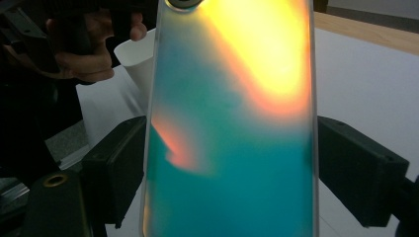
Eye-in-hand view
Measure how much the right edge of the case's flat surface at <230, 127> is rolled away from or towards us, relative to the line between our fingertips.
Towards by 4 degrees
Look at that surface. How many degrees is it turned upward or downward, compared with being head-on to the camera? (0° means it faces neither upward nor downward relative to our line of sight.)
Up by 3 degrees
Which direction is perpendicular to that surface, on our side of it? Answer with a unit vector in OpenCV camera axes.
x=-0.06, y=-0.10, z=-0.99
